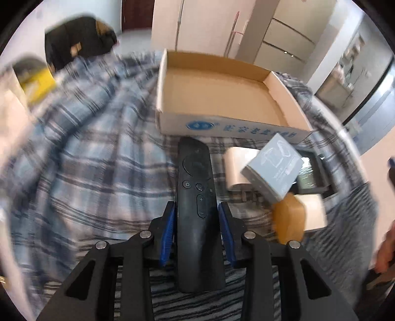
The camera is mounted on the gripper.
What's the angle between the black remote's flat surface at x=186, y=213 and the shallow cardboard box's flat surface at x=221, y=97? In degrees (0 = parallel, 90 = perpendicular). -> 14°
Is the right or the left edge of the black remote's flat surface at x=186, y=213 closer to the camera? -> left
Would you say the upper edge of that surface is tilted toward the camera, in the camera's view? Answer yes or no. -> no
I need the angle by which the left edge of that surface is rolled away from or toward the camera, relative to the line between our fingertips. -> 11° toward
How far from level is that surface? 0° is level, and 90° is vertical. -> 13°
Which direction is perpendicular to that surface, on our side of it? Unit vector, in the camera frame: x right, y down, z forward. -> [0.21, -0.65, -0.73]
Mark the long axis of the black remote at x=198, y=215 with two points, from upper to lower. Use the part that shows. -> x=194, y=136 and x=201, y=292
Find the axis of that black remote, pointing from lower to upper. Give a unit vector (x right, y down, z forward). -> [-0.04, -0.75, 0.66]
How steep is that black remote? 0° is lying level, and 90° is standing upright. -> 13°
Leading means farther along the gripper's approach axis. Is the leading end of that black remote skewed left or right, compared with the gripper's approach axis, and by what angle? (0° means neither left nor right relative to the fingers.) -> 3° left
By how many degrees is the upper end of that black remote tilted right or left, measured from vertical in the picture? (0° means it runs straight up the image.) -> 3° left
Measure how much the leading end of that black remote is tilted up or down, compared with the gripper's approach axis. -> 35° up
